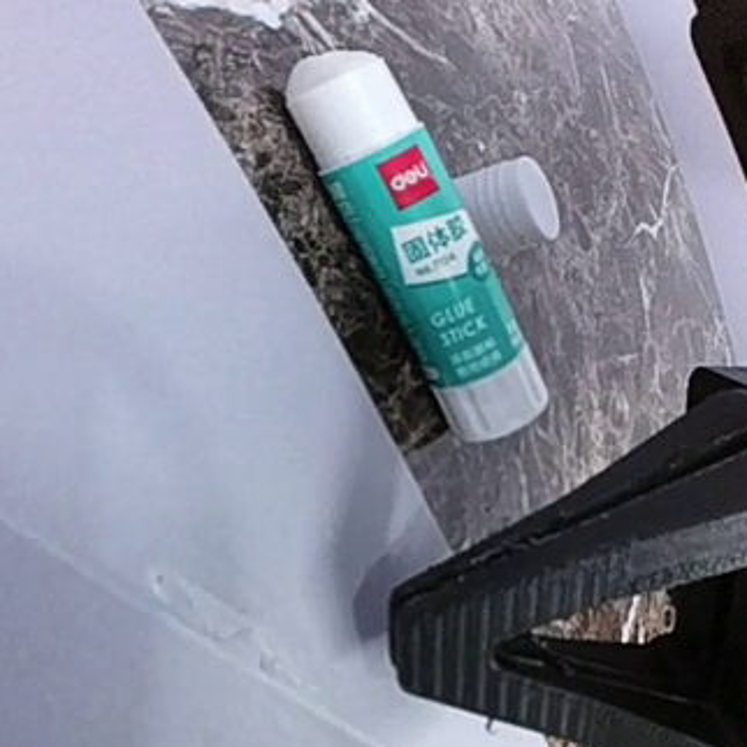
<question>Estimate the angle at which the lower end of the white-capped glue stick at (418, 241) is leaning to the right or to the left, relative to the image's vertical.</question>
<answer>Right by 26°</answer>
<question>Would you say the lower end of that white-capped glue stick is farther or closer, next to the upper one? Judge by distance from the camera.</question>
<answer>Farther</answer>
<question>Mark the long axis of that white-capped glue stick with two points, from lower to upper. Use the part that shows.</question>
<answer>(506, 435) and (319, 51)</answer>
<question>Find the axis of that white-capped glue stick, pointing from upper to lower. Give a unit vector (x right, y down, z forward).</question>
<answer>(0.43, 0.85, 0.30)</answer>
